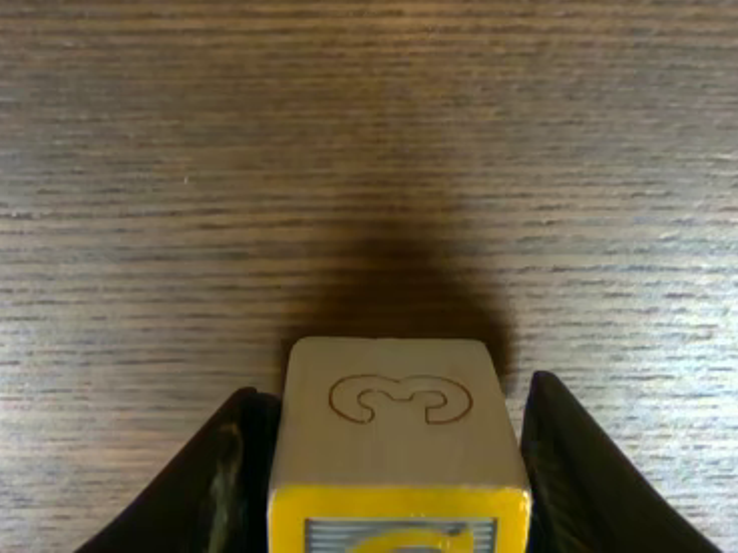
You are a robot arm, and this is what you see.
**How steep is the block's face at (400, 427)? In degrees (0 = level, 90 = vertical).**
88 degrees

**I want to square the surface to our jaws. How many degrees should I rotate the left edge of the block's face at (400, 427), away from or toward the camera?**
turn it away from the camera by 1 degree

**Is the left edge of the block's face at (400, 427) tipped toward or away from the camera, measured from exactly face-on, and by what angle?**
toward by 3 degrees

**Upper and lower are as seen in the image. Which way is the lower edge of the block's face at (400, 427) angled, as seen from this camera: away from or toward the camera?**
toward

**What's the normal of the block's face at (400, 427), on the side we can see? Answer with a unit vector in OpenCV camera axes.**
x=0.01, y=-0.87, z=-0.48

